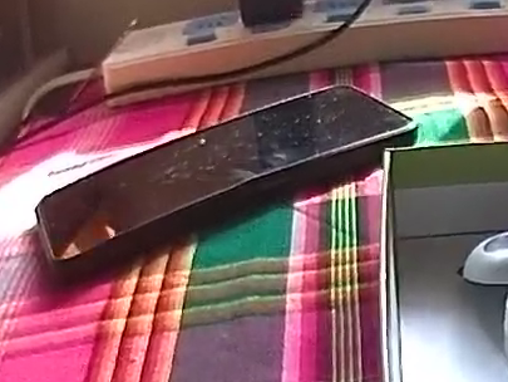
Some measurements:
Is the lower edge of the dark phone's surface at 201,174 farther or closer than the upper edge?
Closer.
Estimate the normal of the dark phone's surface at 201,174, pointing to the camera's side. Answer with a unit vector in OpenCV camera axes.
(-0.19, -0.88, -0.44)
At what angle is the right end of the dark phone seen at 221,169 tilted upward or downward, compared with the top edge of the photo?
Up by 21°.
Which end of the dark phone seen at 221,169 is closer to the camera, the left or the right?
Left.
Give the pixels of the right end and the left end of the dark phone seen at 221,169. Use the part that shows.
408,106 and 41,247
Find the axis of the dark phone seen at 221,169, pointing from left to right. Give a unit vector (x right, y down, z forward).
(0.91, -0.32, 0.25)
